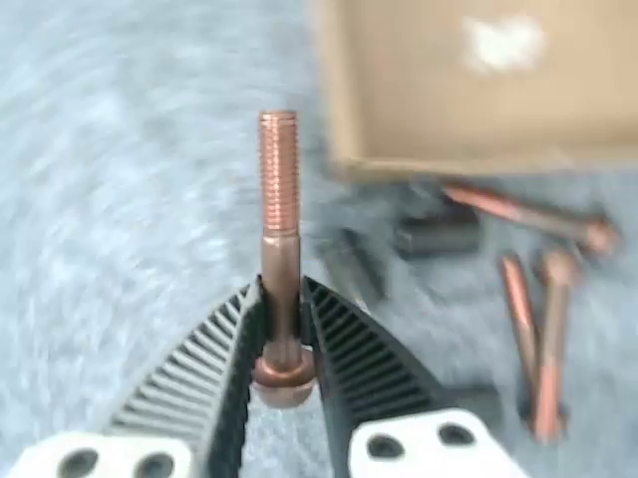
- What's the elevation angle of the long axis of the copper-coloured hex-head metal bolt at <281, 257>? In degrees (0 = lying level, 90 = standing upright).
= 11°
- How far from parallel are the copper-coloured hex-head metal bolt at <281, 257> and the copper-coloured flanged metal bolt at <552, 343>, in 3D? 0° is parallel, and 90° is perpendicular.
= 13°
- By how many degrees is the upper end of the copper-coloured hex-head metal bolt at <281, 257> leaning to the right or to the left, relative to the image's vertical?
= 2° to the left
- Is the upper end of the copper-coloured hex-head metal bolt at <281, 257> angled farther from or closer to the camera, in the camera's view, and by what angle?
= 15° closer to the camera
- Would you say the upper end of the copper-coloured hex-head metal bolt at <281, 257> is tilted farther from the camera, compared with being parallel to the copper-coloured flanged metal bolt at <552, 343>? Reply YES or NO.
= NO
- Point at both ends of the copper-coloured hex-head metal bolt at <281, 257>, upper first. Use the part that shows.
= <276, 111> and <286, 407>
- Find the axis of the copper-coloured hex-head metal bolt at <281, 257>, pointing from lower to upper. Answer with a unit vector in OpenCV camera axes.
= x=-0.02, y=-0.98, z=-0.20
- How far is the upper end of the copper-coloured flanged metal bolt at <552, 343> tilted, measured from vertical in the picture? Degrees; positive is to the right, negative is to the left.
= 5
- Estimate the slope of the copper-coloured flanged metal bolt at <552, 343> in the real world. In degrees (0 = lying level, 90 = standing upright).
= 0°
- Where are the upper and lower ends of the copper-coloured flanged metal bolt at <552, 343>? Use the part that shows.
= <560, 250> and <543, 442>
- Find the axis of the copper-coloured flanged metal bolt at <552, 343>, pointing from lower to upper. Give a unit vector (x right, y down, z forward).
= x=0.08, y=-1.00, z=0.00
